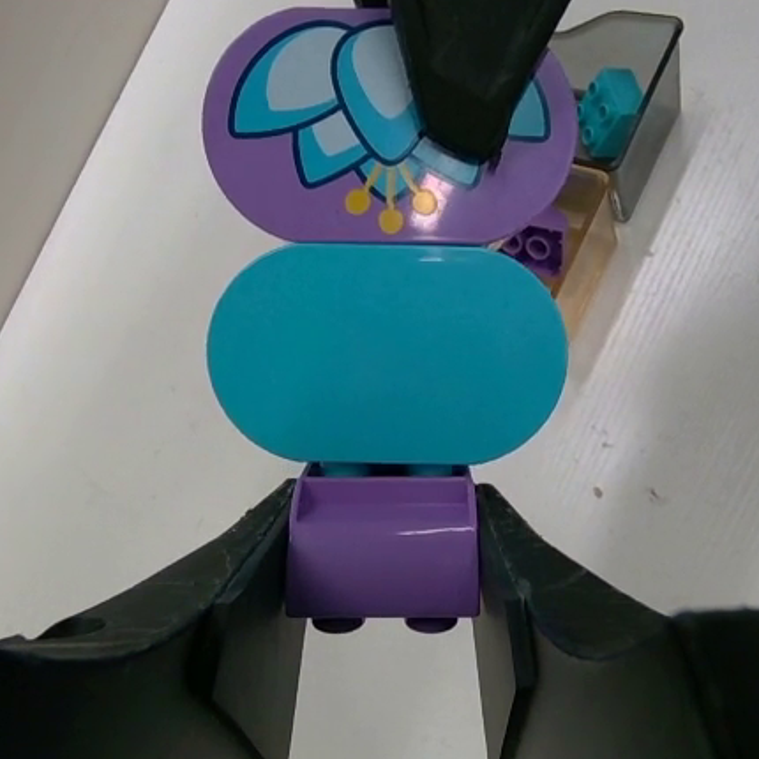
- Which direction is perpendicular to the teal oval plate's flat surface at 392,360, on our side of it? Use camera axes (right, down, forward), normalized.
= x=-0.06, y=0.23, z=-0.97
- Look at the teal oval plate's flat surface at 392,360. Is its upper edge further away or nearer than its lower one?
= nearer
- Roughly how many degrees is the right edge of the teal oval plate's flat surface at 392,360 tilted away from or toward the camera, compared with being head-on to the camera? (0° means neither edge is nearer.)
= toward by 2 degrees
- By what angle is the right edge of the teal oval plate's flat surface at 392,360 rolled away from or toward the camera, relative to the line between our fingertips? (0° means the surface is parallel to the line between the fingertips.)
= 0 degrees
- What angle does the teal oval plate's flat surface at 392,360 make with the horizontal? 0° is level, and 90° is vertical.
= 36 degrees
